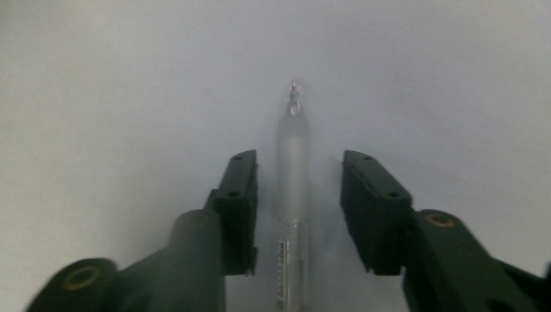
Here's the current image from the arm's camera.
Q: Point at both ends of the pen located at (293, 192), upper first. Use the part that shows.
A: (293, 83) and (292, 311)
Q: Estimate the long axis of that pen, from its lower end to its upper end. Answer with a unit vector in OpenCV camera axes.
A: [0.01, -0.99, 0.17]
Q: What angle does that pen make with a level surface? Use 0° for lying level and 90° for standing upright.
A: 1 degree.
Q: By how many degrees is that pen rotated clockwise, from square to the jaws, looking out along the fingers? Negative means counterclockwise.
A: 1
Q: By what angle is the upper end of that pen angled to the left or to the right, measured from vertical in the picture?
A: 0 degrees.
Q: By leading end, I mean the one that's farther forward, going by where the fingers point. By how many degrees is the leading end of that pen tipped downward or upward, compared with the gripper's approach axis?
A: Upward by 62 degrees.
